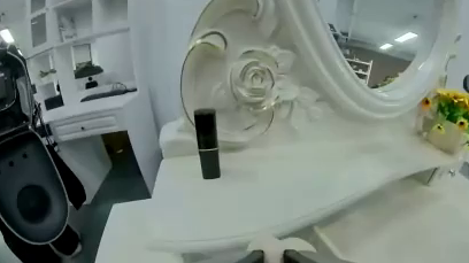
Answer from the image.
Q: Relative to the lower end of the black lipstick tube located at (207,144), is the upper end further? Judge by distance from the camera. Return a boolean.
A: false
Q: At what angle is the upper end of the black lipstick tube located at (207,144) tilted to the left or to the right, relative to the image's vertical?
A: 7° to the left
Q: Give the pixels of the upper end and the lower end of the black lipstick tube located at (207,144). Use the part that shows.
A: (204,108) and (212,179)
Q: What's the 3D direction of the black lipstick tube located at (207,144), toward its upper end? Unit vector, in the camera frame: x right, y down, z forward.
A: x=-0.02, y=-0.93, z=-0.37
